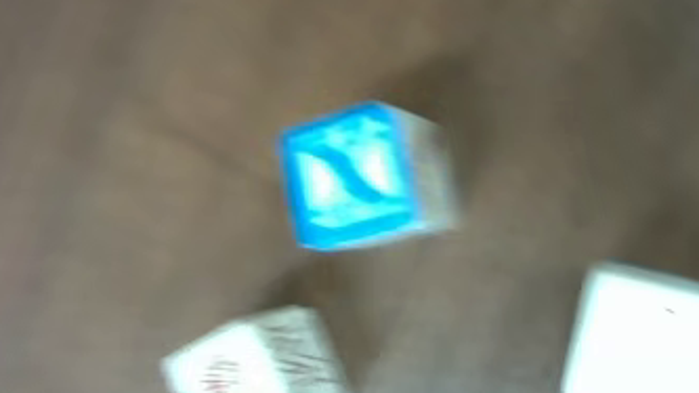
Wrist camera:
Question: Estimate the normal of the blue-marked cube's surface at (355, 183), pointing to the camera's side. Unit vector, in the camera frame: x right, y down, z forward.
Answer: (-0.48, -0.02, -0.88)

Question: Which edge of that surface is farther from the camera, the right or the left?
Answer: left

